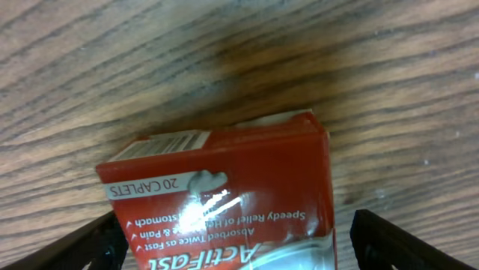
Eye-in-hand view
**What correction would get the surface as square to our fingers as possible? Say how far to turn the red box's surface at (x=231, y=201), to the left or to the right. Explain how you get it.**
Normal (right, down, forward): (-0.04, 0.31, -0.95)
Fingers: (0.00, -0.42, 0.91)
Result: Turn it to the right by 2°

